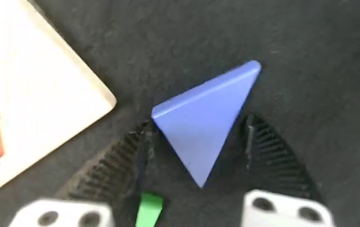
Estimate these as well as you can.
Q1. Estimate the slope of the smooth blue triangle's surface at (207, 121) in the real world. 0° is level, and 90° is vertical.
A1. 1 degree.

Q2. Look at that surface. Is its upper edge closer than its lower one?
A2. Yes.

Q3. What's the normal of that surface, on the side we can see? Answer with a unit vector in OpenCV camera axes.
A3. (0.04, 0.54, -0.84)

